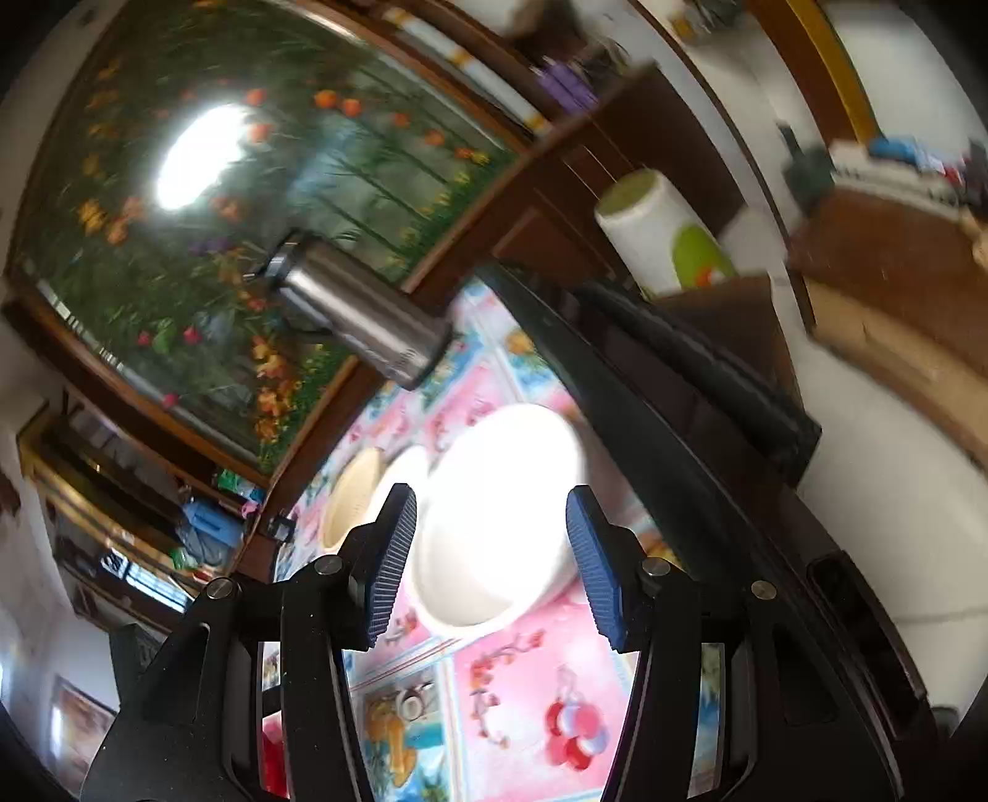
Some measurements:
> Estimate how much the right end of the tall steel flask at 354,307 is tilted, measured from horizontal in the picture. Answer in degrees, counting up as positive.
-35
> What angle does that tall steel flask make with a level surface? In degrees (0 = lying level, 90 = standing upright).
89°
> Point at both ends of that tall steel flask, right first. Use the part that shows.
435,364 and 274,250
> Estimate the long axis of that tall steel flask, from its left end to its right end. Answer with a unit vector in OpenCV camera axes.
(0.70, 0.50, 0.51)
